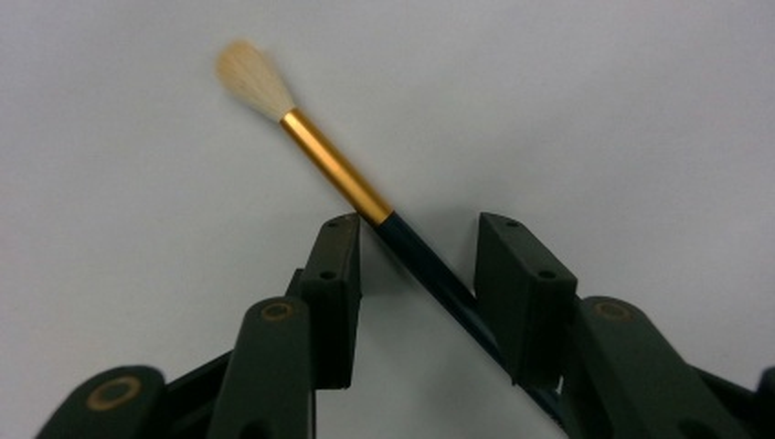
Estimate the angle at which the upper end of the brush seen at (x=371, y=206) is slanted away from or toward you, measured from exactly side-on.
4 degrees toward me.
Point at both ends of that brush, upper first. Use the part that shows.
(x=226, y=47) and (x=508, y=356)
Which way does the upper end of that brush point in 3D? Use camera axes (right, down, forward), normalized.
[-0.67, -0.73, -0.11]
